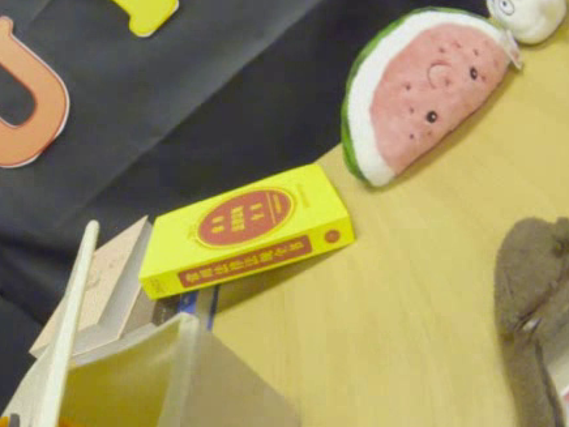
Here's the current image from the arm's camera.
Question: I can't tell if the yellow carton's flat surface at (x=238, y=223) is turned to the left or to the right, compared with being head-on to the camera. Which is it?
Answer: to the left

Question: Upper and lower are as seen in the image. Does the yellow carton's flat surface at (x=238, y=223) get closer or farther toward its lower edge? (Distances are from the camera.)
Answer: closer

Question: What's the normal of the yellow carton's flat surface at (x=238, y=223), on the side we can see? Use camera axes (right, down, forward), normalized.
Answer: (-0.28, -0.80, -0.53)

